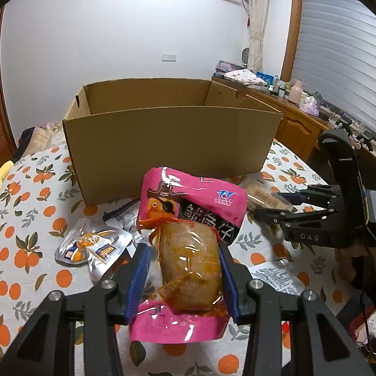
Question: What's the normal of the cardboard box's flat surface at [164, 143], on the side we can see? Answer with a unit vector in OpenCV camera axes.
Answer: [0.40, 0.67, -0.62]

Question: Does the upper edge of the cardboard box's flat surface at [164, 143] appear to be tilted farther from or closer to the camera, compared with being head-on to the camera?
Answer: Closer to the camera.

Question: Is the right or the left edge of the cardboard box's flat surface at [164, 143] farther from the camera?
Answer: The right edge.

